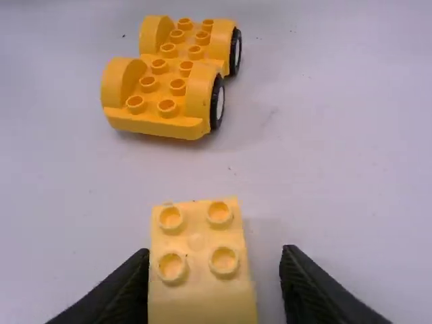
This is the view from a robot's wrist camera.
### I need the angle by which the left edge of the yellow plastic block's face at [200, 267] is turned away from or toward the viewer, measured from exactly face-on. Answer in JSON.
{"direction": "away", "degrees": 5}

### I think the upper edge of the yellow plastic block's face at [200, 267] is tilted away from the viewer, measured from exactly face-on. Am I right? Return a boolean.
true

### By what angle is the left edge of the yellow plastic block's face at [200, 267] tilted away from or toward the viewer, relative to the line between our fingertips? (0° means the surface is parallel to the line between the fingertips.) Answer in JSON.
{"direction": "away", "degrees": 1}

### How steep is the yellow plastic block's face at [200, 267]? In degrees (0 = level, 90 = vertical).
1°

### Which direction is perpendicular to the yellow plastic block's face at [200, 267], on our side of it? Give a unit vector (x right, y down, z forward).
[-0.03, -0.59, -0.81]

